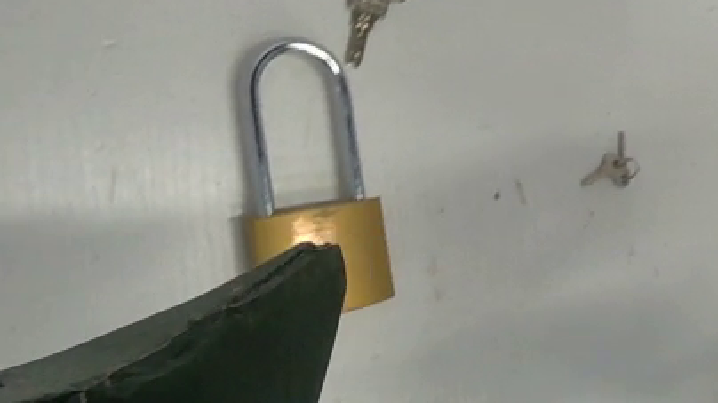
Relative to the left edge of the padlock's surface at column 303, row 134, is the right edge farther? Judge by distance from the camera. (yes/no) yes
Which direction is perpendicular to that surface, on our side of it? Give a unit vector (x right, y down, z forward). [0.47, 0.00, -0.88]
